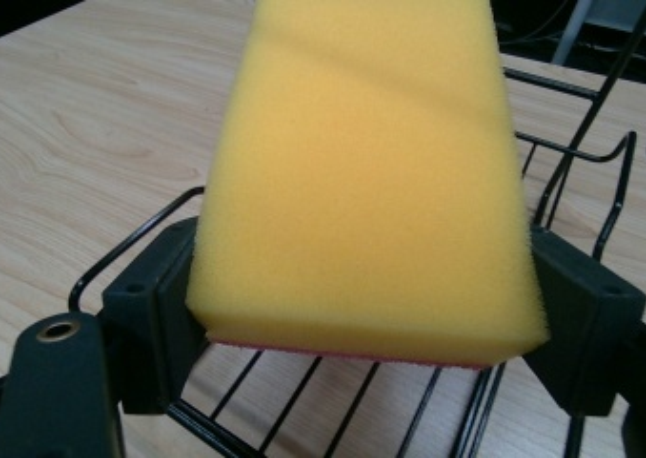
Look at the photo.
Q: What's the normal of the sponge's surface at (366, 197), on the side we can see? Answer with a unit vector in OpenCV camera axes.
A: [0.02, -0.41, -0.91]
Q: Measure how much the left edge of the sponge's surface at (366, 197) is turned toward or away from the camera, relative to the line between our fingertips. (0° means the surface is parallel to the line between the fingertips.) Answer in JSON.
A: {"direction": "none", "degrees": 0}
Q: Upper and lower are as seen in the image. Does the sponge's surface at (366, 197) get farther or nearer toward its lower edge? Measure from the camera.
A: nearer
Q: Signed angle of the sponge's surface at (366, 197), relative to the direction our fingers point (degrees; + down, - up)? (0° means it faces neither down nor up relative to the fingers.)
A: -42
